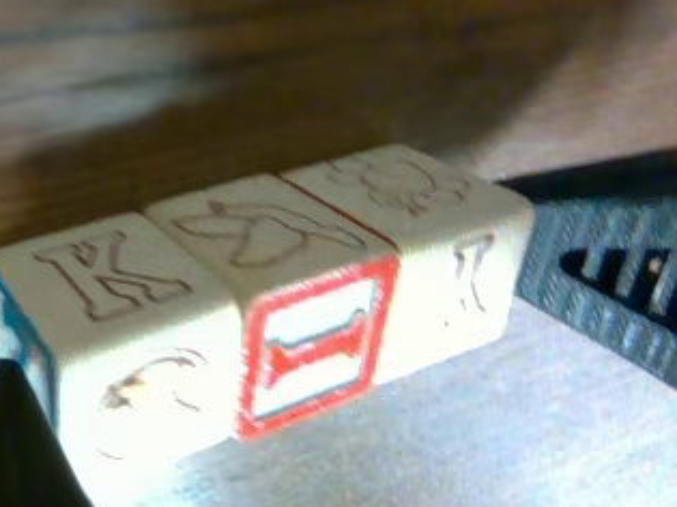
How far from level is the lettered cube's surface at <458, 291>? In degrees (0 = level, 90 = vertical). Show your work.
Normal (right, down, forward): (0.69, 0.44, -0.58)
Up: (0.68, 0.47, -0.56)
Result: 1°
